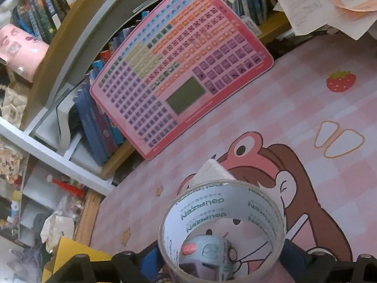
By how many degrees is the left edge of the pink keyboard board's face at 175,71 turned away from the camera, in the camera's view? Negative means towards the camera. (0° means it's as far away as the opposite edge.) 22
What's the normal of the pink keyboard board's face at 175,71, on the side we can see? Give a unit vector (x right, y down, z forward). [-0.31, 0.34, -0.88]
